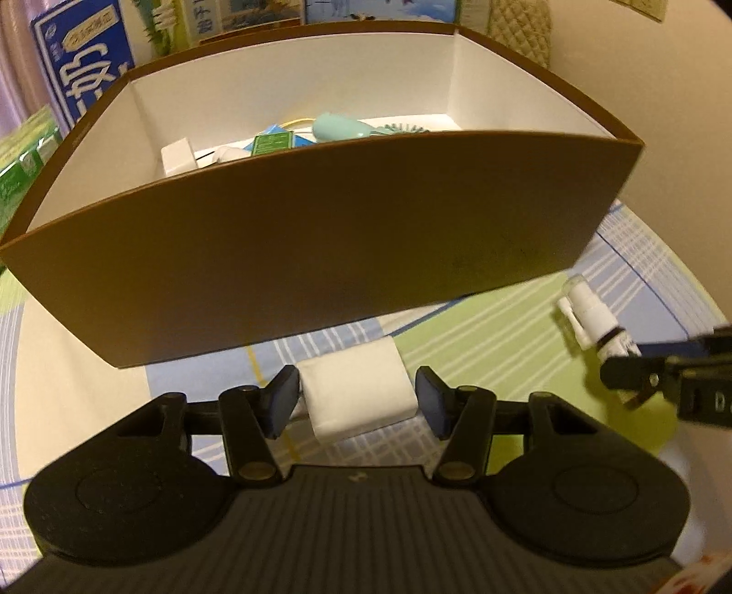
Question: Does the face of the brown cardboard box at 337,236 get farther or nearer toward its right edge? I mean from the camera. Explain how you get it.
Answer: Normal (right, down, forward): x=0.26, y=0.81, z=-0.53
Result: Farther.

